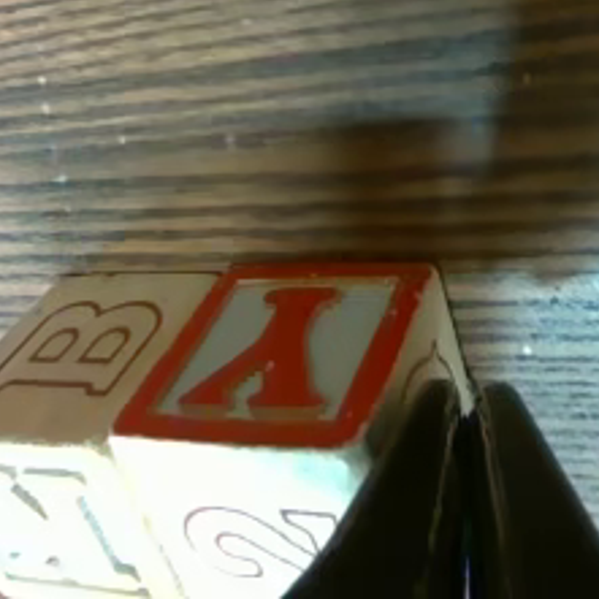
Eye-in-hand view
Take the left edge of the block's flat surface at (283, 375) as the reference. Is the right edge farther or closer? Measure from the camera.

closer

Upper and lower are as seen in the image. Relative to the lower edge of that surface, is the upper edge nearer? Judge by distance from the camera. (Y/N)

N

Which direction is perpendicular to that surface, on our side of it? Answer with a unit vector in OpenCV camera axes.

(-0.27, -0.79, -0.55)

